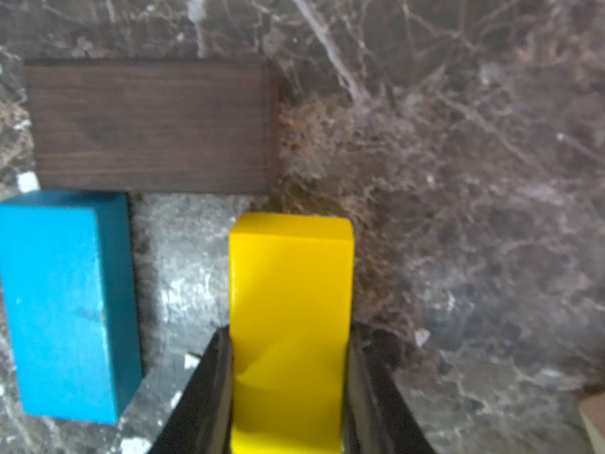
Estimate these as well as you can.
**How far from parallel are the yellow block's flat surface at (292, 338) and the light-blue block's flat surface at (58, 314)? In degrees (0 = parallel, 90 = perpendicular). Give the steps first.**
Normal (right, down, forward): (-0.04, 0.31, -0.95)
Other normal: (-0.04, 0.37, -0.93)
Result: 4°

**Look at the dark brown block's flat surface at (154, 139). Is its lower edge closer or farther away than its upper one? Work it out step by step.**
Normal (right, down, forward): (-0.06, 0.38, -0.92)
Result: farther away

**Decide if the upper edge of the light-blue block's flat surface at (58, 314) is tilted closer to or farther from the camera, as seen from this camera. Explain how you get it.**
Normal (right, down, forward): (-0.04, 0.37, -0.93)
Result: closer

